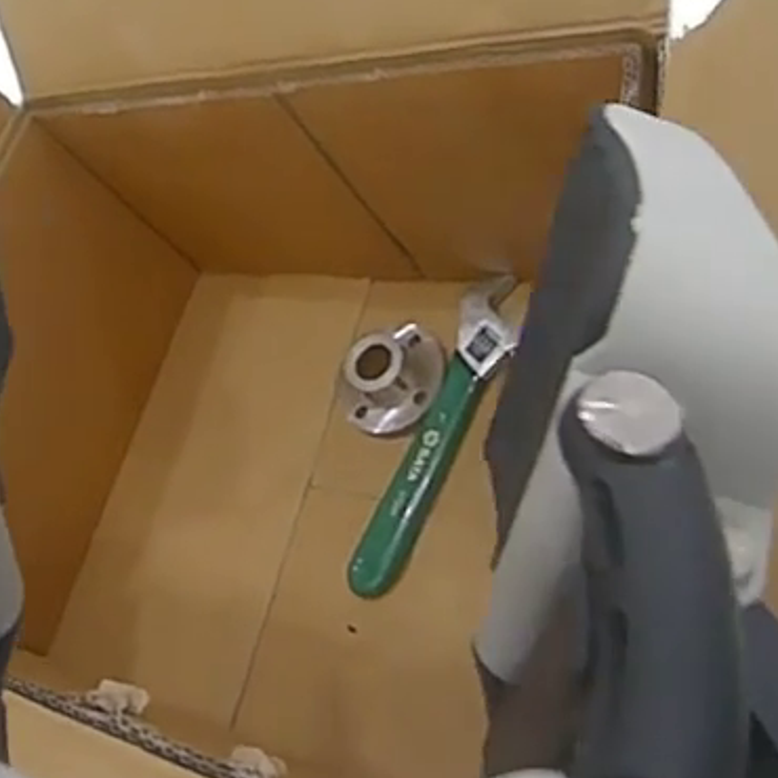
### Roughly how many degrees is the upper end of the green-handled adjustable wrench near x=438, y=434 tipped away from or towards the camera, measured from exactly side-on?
Away by 7 degrees

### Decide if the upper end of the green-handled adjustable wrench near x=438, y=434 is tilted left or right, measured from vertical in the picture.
Right

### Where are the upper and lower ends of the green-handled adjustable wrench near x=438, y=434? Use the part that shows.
x=511, y=278 and x=361, y=596

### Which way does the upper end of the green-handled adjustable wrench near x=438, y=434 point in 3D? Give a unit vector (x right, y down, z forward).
(0.44, -0.89, 0.13)

